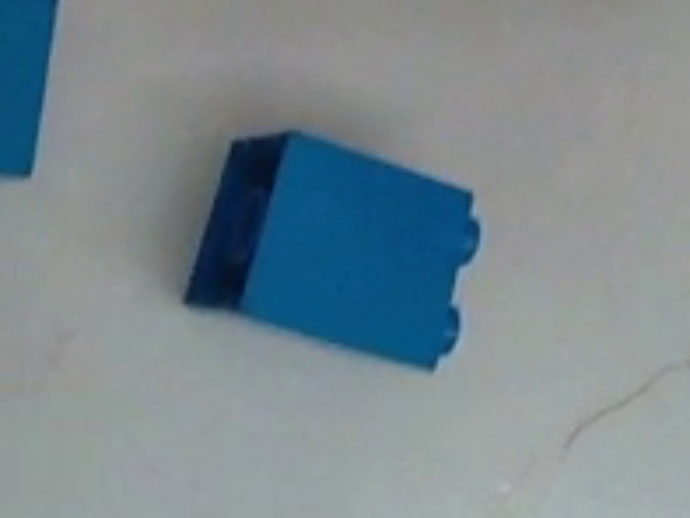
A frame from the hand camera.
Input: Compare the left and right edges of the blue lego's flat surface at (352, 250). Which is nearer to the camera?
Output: the left edge
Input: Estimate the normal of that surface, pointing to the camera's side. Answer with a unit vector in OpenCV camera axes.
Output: (0.40, 0.05, -0.92)
